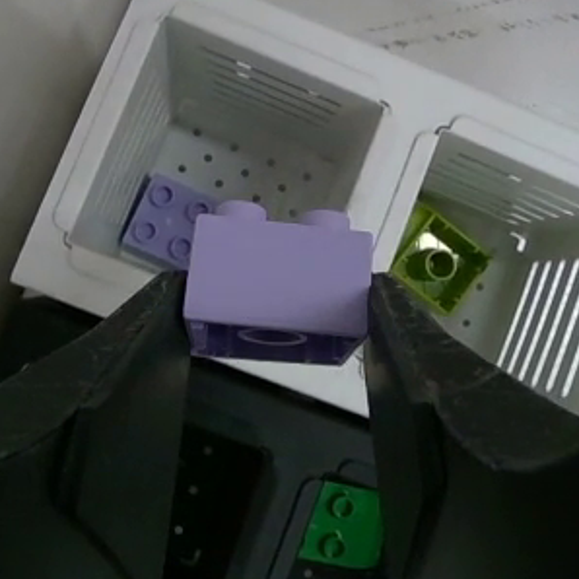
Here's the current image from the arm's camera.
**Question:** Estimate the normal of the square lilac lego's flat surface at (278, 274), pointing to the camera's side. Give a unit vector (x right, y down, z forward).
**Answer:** x=0.01, y=-0.29, z=-0.96

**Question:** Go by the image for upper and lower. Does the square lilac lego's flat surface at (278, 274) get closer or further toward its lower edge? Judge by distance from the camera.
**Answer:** Closer.

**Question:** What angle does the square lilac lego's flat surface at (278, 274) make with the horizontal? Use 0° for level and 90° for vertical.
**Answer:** 17 deg.

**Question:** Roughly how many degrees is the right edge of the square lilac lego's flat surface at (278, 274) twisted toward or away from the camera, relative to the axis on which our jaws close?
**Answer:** Away from the camera by 2 deg.

